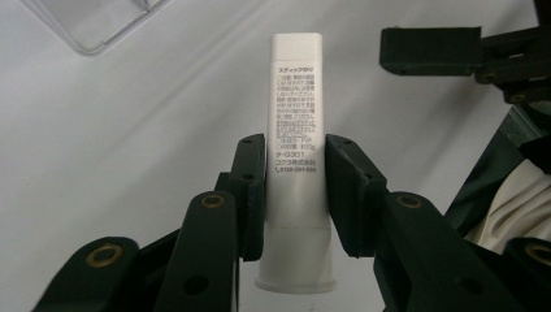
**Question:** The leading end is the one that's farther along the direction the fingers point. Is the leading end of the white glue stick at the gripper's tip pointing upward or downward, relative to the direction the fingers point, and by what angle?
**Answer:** Up by 59°.

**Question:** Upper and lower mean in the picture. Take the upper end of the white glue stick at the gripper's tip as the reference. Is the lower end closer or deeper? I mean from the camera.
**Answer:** Closer.

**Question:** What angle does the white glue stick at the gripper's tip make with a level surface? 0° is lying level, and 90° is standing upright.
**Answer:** 5°.

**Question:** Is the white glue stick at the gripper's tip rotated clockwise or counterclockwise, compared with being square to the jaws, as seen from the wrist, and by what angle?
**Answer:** CW by 1°.

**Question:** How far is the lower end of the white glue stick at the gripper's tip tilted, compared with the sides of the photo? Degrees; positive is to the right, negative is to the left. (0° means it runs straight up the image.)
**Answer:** 0

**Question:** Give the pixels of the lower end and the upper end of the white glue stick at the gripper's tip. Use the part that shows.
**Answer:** (x=296, y=293) and (x=295, y=34)

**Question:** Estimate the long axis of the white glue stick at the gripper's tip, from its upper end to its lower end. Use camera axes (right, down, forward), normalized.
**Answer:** (-0.01, 0.97, -0.23)

